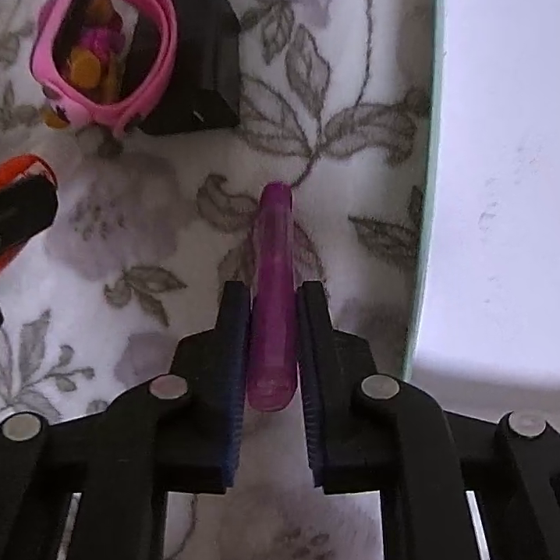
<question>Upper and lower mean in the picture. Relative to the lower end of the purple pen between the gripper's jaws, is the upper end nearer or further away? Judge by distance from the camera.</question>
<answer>Further away</answer>
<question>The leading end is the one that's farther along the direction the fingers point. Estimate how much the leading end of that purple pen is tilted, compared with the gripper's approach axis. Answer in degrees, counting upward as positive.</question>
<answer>13</answer>
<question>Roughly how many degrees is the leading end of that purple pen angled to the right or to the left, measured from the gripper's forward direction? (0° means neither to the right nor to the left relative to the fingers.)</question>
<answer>Right by 1 deg</answer>
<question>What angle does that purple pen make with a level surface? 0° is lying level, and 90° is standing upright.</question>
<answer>44 deg</answer>
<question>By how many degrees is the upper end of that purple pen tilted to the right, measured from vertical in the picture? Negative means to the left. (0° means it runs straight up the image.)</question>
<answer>1</answer>
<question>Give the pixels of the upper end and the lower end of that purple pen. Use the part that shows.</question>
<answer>(275, 181) and (273, 412)</answer>
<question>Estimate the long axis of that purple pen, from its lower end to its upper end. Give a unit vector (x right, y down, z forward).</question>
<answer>x=0.00, y=-0.65, z=0.76</answer>
